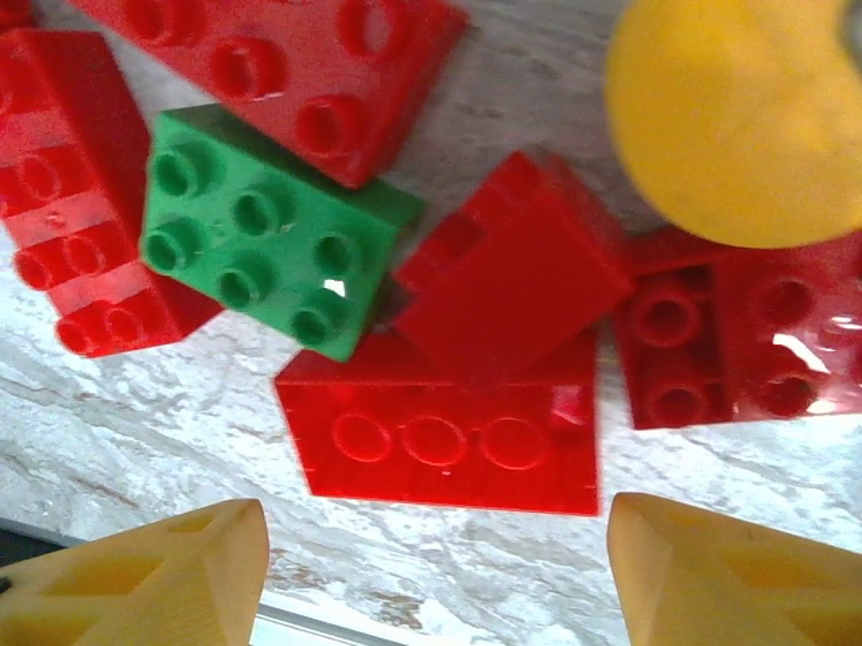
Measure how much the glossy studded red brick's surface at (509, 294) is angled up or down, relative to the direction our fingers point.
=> 1 degree down.
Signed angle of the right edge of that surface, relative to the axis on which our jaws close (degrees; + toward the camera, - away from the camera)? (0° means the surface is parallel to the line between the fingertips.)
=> 17
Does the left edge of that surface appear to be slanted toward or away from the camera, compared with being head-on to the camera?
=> Away.
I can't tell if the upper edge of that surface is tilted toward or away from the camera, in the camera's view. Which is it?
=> Toward.
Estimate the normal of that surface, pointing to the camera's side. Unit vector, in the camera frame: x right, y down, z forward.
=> x=-0.28, y=0.43, z=-0.86
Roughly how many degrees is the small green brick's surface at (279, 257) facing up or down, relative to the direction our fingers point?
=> 0 degrees.
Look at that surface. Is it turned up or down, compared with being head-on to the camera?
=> Down.
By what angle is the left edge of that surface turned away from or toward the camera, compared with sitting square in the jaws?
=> 15 degrees away.
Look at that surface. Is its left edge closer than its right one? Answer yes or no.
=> No.
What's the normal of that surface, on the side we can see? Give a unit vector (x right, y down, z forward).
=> x=-0.26, y=0.42, z=-0.87
